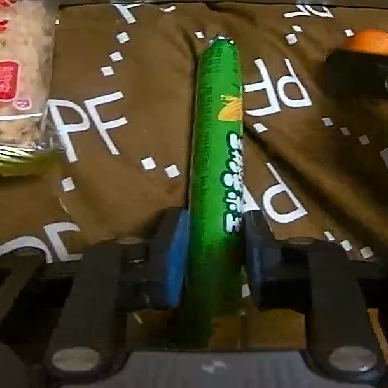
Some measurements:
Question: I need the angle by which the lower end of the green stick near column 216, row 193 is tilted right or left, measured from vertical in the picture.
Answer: 1 degree left

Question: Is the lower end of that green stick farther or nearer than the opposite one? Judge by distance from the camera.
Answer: nearer

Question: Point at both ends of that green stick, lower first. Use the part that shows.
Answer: column 214, row 348 and column 218, row 36

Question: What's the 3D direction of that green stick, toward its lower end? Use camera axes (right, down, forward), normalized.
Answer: [-0.04, 0.89, -0.46]

